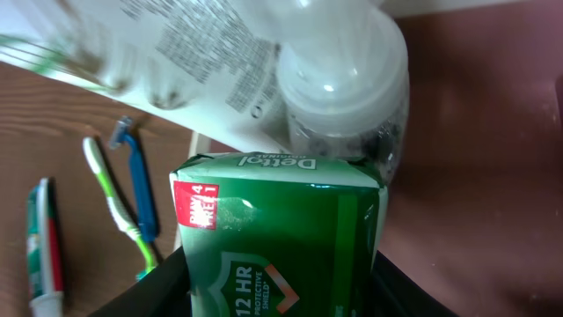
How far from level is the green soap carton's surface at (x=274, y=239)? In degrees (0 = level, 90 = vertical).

29°

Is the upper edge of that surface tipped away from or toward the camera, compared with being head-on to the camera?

toward the camera

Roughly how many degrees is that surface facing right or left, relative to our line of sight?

8° left

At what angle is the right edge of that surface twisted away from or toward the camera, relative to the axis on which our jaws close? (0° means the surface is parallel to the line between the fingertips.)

6° toward the camera

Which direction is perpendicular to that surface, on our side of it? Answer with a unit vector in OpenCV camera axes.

x=-0.10, y=0.19, z=-0.98

